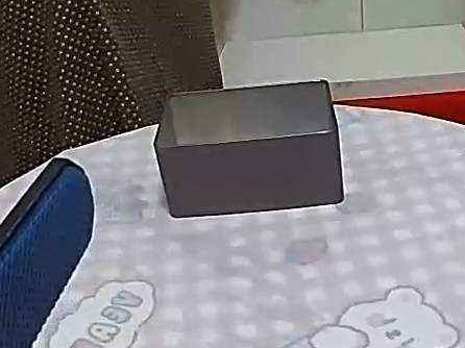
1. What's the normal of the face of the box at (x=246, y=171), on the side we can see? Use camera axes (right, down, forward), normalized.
(-0.04, 0.52, -0.85)
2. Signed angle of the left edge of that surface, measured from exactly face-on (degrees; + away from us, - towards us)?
1
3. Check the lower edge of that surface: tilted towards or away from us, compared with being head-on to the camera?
Away from us
